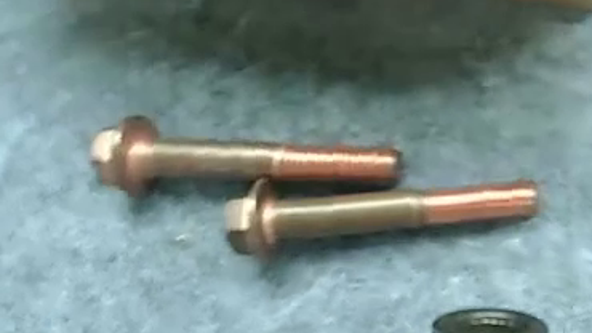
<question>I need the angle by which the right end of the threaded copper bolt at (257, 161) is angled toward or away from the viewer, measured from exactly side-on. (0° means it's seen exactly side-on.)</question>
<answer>toward by 25 degrees</answer>
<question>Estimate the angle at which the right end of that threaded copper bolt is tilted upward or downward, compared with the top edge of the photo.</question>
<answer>down by 3 degrees</answer>
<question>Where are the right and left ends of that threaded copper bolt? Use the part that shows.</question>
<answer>(400, 169) and (91, 152)</answer>
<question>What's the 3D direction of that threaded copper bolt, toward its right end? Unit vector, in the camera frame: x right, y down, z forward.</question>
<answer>x=0.93, y=0.04, z=-0.36</answer>
